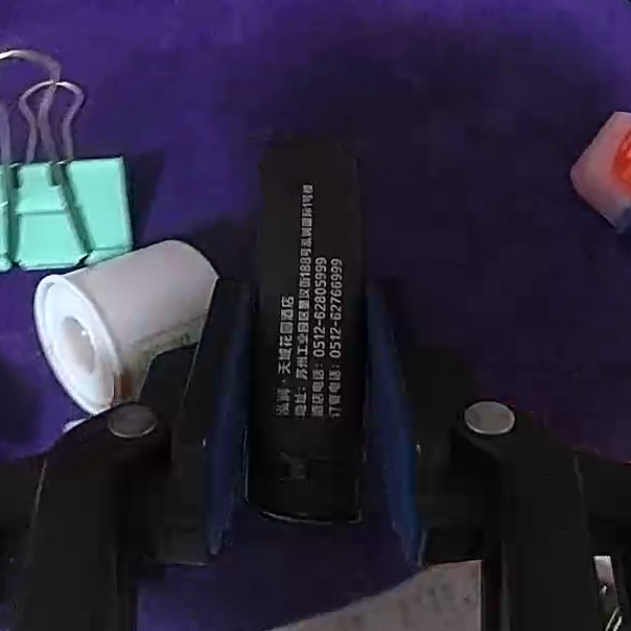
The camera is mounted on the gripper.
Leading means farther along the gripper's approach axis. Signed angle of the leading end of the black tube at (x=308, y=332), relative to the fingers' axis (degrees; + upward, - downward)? 44
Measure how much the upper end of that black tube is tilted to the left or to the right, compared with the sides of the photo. 1° right
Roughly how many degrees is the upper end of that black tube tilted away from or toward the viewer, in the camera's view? 14° away
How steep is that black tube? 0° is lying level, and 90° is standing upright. 1°
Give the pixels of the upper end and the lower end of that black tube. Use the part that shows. (x=310, y=140) and (x=306, y=523)
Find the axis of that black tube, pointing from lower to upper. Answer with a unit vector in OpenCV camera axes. (0.00, -0.97, 0.25)
